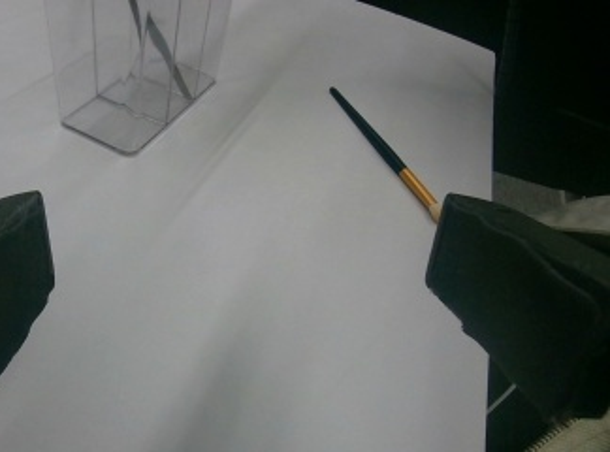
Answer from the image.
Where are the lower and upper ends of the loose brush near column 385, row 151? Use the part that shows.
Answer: column 442, row 218 and column 331, row 88
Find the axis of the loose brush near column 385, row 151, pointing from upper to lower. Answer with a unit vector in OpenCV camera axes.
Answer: [0.41, 0.74, -0.53]
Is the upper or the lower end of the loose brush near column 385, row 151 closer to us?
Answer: Lower
